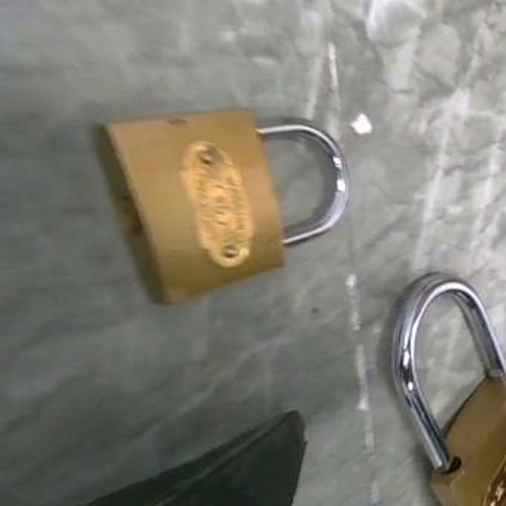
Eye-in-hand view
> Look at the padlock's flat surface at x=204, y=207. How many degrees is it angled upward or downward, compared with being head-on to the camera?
0°
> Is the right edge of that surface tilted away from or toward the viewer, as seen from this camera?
away from the viewer
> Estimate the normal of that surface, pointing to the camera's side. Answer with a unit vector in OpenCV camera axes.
(0.49, 0.06, -0.87)
